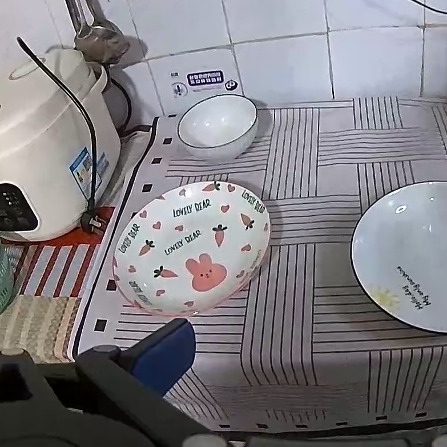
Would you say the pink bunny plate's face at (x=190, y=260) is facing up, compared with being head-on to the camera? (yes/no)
yes
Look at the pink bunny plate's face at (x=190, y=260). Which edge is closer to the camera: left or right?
right
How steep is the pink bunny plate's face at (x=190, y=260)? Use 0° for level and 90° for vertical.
1 degree
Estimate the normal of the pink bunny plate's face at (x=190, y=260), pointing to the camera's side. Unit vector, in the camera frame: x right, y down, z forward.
[-0.26, -0.66, -0.71]
